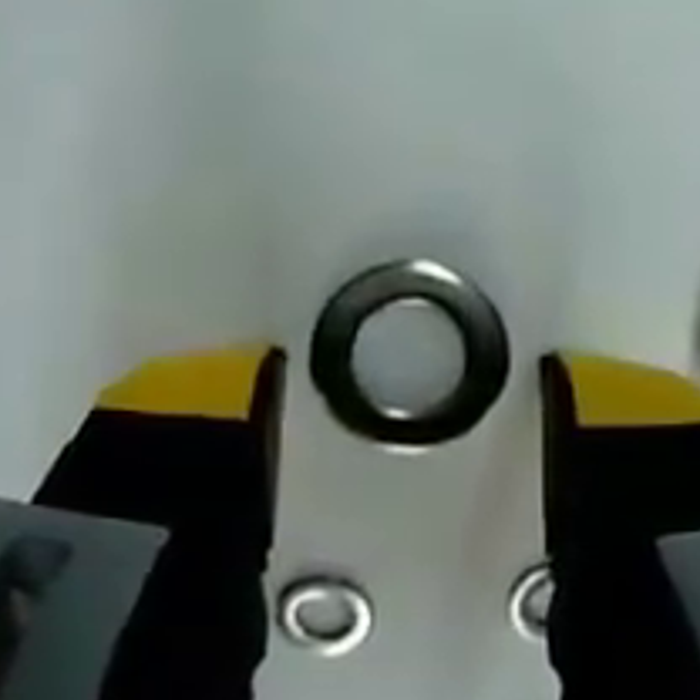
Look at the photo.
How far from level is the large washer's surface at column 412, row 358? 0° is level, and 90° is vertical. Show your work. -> Normal (right, down, forward): (-0.07, 0.14, -0.99)
Up: (-0.07, 0.14, -0.99)
Result: 0°
